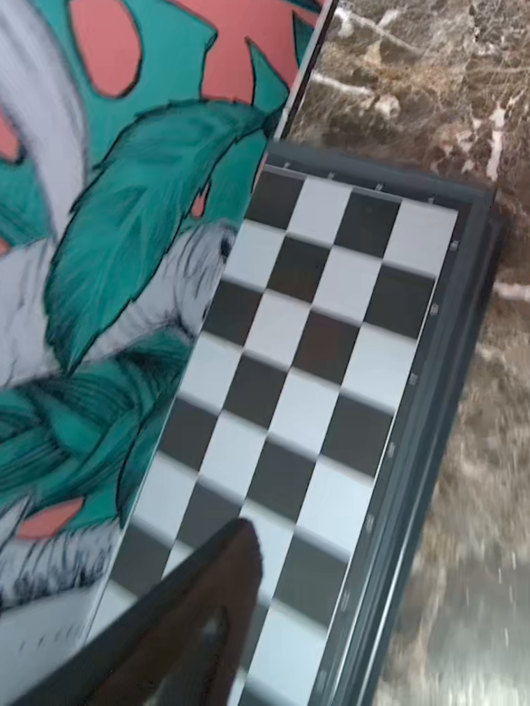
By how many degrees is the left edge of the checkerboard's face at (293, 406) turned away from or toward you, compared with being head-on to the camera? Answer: away by 35°
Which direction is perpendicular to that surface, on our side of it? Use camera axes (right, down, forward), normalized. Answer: x=-0.61, y=-0.10, z=-0.78
